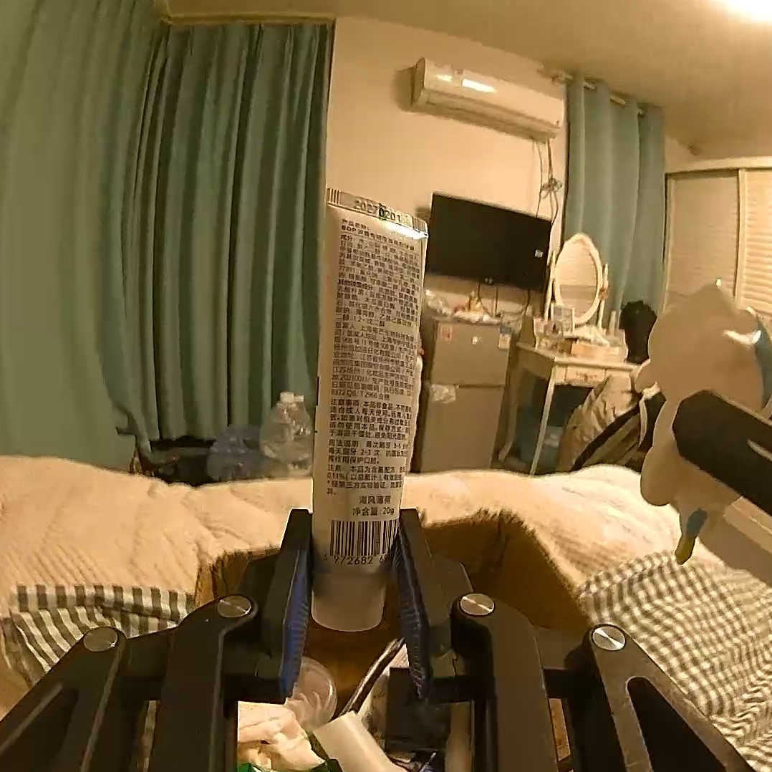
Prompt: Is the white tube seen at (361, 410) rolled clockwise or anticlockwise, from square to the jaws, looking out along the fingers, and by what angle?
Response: Clockwise by 3 degrees

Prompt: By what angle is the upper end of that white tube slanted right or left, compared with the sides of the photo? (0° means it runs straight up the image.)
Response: Right by 3 degrees

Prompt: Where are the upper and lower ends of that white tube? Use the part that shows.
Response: (372, 190) and (347, 630)

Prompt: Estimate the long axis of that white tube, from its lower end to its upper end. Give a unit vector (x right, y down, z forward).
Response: [0.06, -1.00, 0.03]

